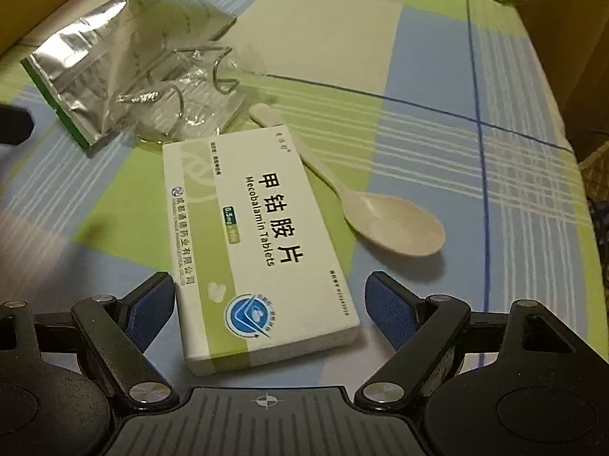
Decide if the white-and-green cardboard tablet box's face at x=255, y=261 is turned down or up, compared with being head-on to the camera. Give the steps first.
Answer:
Normal (right, down, forward): [0.07, -0.55, -0.83]
Result: Up.
